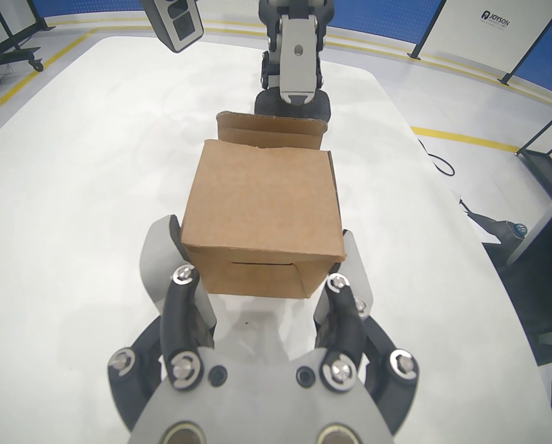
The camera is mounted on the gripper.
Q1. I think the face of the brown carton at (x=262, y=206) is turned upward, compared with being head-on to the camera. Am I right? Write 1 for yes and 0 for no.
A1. 1

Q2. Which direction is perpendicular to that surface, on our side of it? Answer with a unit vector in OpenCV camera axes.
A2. [0.09, -0.57, -0.81]

